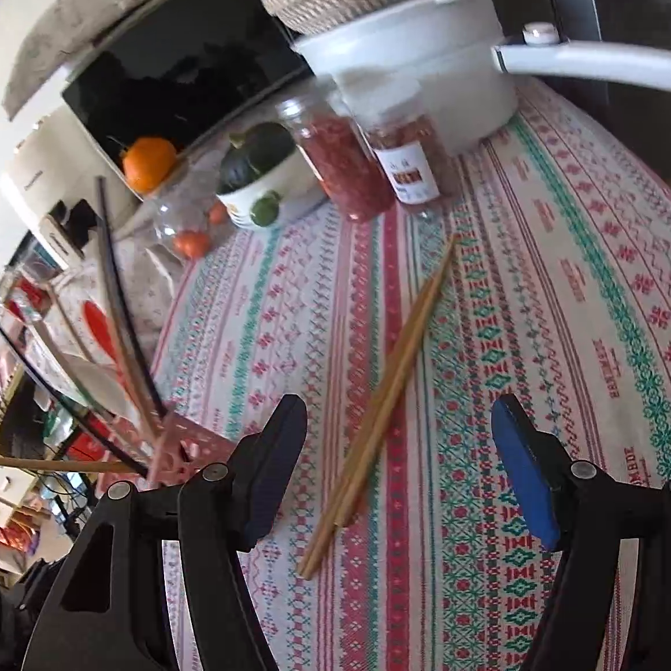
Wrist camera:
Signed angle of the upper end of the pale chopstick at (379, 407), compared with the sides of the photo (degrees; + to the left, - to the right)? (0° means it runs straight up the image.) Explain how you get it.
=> Ends: upper (454, 234); lower (301, 576)
Result: -24
